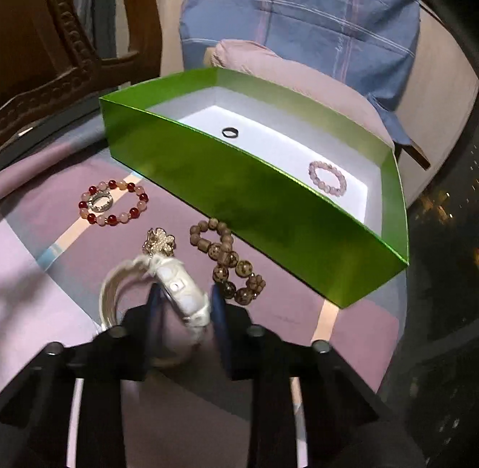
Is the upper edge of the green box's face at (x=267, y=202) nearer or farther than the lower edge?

nearer

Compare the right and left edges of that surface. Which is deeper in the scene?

the left edge

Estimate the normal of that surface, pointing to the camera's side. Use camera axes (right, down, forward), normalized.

[-0.52, 0.62, -0.60]

